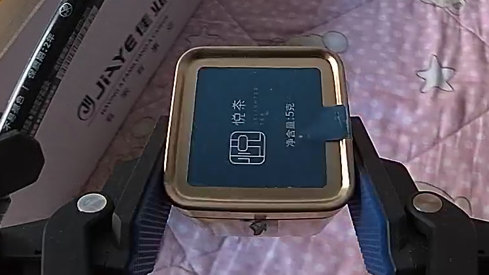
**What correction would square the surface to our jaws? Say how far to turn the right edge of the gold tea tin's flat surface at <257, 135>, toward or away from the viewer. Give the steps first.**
Normal (right, down, forward): x=-0.07, y=-0.36, z=-0.93
Line between the fingertips: x=1.00, y=0.01, z=-0.03
Result: turn it 3 degrees away from the viewer

